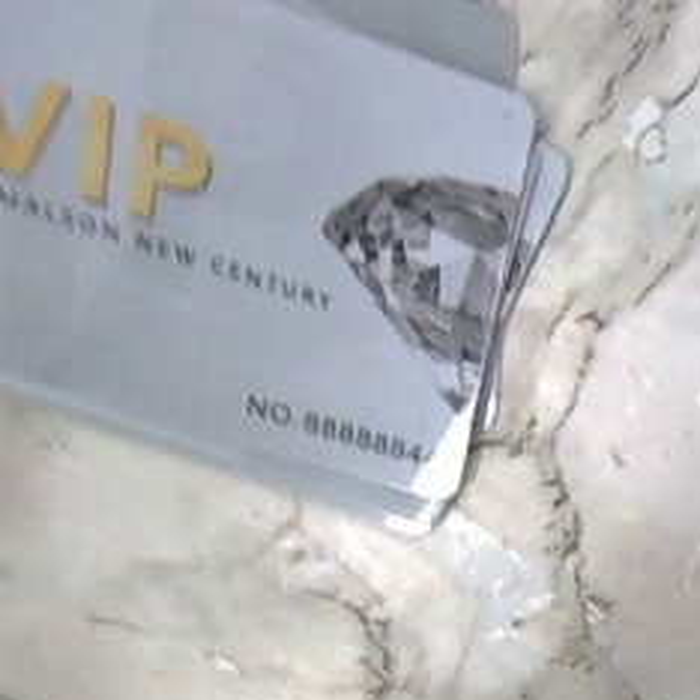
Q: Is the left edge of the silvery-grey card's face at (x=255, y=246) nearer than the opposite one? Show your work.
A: Normal (right, down, forward): [-0.31, 0.07, -0.95]
Result: No.
